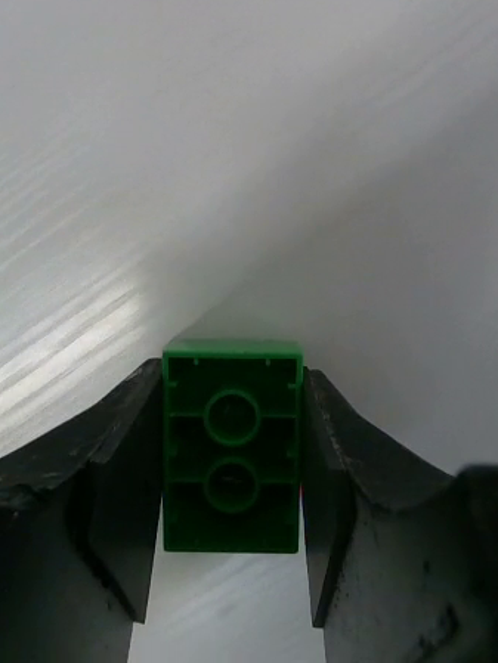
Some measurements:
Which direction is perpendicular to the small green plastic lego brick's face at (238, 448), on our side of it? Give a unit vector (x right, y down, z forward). x=0.02, y=0.03, z=-1.00
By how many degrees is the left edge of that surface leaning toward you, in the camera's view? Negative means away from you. 0
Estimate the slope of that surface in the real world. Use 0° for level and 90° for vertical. 7 deg
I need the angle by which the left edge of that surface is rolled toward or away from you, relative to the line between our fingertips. 2 deg toward
